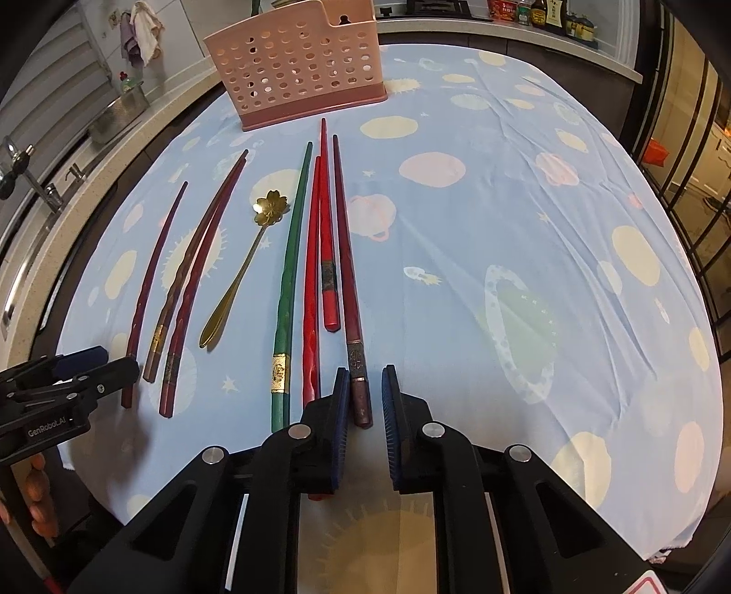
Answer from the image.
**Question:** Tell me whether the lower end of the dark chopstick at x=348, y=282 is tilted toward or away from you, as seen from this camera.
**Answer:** Toward

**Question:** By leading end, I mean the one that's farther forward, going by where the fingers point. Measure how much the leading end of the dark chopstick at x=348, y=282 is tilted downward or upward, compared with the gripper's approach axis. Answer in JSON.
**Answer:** {"direction": "up", "degrees": 46}

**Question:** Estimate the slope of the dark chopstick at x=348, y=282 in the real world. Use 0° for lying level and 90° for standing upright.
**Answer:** 1°

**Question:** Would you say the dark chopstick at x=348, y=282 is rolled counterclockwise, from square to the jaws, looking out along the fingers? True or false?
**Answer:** True

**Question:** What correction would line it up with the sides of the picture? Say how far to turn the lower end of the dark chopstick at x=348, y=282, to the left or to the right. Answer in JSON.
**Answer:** {"turn": "left", "degrees": 6}

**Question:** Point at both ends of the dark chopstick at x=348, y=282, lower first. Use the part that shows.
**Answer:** x=364, y=429 and x=334, y=135

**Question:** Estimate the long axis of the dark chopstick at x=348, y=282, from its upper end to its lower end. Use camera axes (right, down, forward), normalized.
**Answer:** [0.12, 0.85, -0.51]

